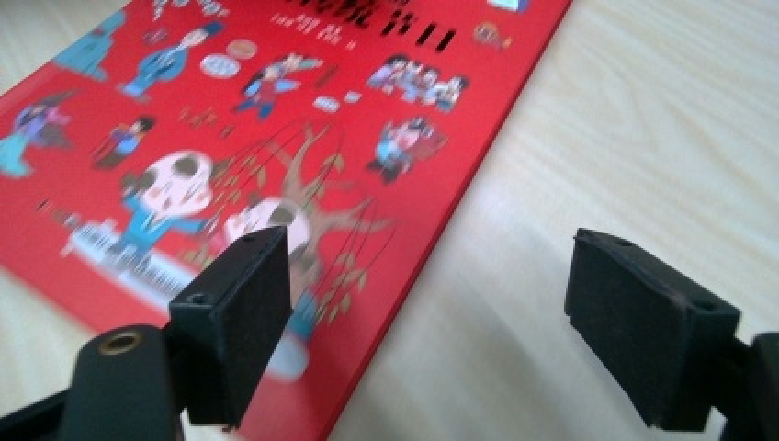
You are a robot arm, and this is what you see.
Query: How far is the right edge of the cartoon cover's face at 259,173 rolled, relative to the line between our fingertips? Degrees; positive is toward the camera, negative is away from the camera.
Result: 0
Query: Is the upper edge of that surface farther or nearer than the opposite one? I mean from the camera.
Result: farther
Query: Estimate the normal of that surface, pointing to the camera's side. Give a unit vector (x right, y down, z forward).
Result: [0.00, -0.45, -0.90]
